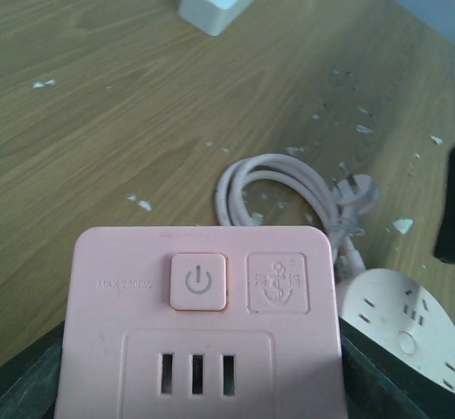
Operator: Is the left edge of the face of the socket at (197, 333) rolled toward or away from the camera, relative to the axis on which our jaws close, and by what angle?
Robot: 3 degrees away from the camera
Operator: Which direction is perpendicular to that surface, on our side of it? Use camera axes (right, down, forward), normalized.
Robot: x=0.01, y=-0.33, z=-0.94
